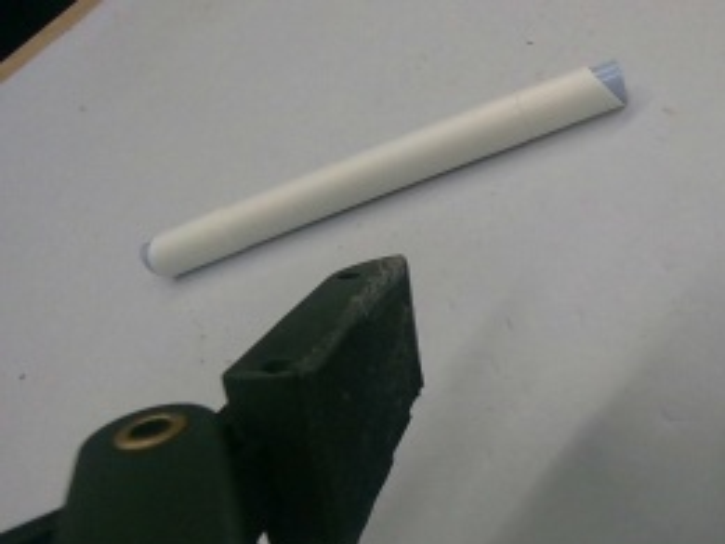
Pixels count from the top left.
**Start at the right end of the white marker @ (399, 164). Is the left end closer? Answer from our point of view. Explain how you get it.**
Ends: left (144, 262); right (622, 79)
Axis, right to left (right, down, forward): (-0.84, 0.33, 0.42)
Result: No

